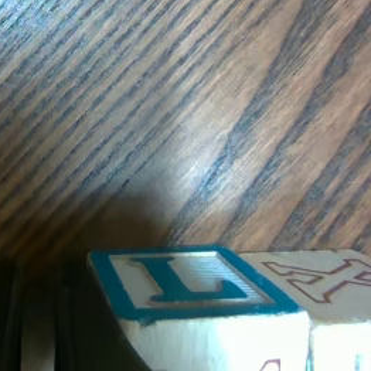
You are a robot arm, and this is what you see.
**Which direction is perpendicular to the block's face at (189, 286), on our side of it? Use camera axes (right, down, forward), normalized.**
x=0.06, y=-0.96, z=-0.26

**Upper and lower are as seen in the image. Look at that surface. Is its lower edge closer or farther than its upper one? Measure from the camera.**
Closer

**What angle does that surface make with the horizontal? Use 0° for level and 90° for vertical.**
87 degrees

